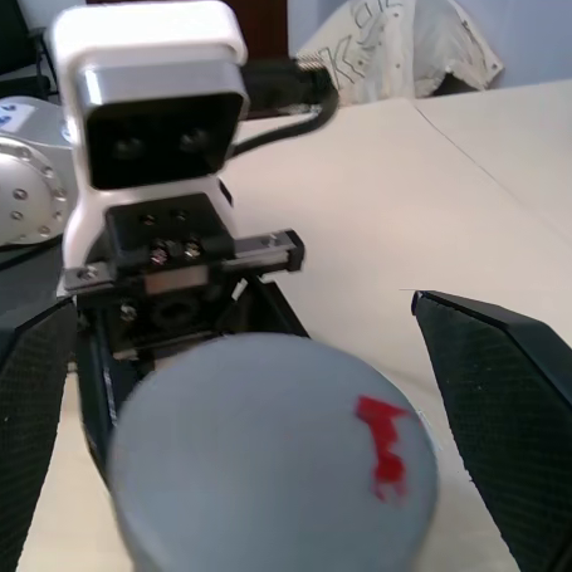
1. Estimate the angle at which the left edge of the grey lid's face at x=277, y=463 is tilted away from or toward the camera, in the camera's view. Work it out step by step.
Normal (right, down, forward): [0.04, -0.75, -0.66]
Result: 3 degrees toward the camera.
